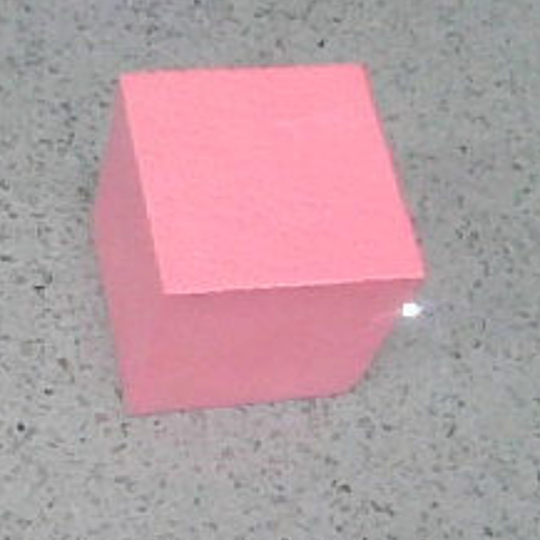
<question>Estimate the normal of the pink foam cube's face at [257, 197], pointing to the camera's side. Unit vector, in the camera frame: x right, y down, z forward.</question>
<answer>[0.22, -0.53, -0.82]</answer>
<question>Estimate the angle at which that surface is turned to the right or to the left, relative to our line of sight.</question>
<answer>Right by 15°.</answer>
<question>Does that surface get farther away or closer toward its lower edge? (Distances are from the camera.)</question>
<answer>Closer.</answer>
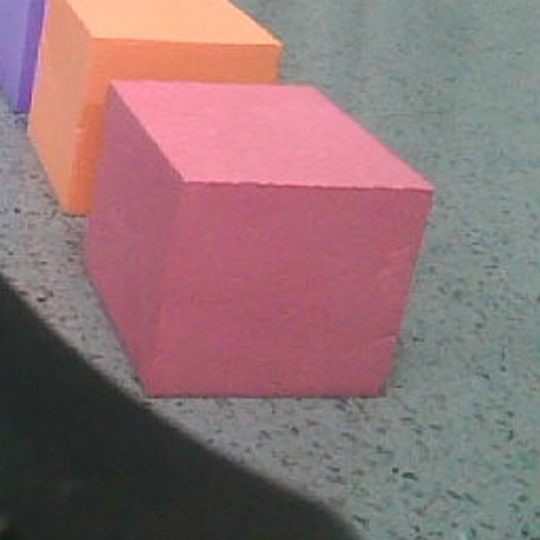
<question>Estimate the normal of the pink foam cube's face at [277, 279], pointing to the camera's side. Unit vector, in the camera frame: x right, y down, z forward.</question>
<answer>[0.38, 0.51, -0.77]</answer>
